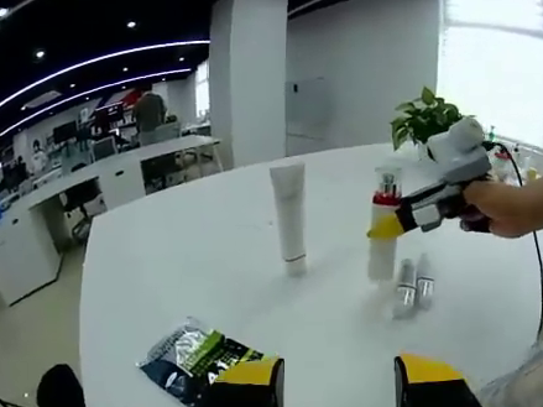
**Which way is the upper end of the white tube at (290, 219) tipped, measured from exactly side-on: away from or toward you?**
Toward

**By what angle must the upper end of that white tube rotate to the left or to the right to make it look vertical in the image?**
Turn it right by 5 degrees

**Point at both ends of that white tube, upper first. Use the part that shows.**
(286, 163) and (295, 275)

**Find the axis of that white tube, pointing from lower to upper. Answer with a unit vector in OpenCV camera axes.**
x=-0.10, y=-0.94, z=-0.33

